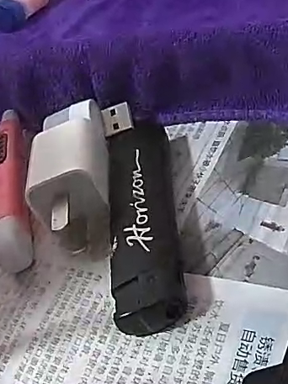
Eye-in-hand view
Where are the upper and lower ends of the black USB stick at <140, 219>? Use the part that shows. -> <134, 104> and <155, 335>
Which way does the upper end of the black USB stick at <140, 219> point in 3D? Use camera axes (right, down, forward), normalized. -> (-0.06, -0.68, 0.73)
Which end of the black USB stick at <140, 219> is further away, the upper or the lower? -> Upper
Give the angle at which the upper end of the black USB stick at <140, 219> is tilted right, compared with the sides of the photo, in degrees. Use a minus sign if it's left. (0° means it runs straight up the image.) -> -5
